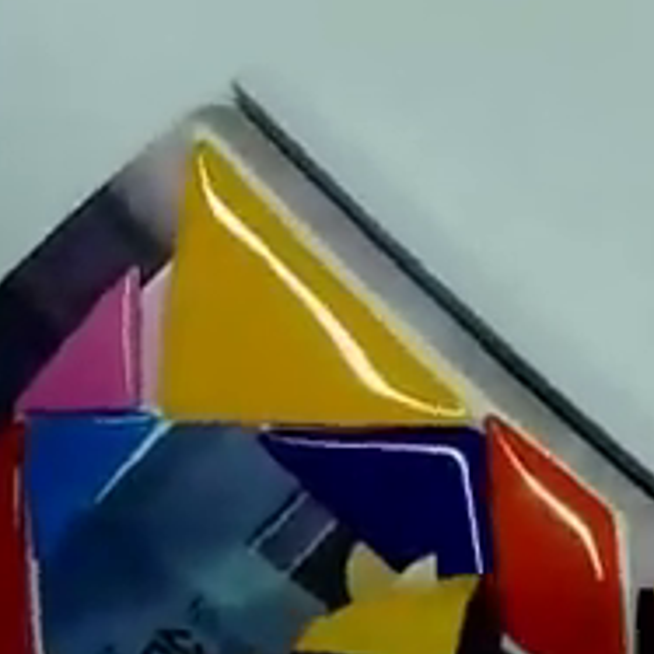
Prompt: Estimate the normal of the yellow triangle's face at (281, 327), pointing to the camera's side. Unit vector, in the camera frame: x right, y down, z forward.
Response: x=0.05, y=-0.41, z=-0.91

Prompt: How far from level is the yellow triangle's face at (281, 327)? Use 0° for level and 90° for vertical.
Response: 12°

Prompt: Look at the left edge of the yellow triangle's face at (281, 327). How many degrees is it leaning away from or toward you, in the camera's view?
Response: 0°

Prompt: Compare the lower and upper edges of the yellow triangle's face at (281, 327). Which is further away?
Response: Upper

